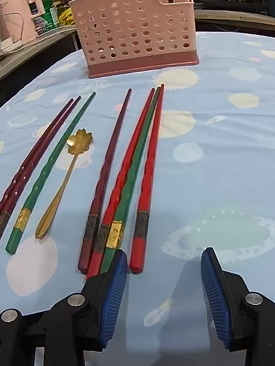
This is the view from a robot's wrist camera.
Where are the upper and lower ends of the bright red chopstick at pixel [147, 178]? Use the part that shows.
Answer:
[162, 84] and [135, 273]
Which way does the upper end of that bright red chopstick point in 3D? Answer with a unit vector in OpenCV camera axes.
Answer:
(0.13, -0.75, 0.65)
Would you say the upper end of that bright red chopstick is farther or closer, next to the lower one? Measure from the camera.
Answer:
Farther
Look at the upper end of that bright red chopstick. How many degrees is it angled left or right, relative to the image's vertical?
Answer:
Right by 8°
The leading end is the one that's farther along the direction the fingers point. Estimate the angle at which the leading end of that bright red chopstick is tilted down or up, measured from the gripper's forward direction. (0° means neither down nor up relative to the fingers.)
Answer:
Up by 38°
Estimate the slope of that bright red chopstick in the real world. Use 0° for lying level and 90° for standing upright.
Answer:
0°
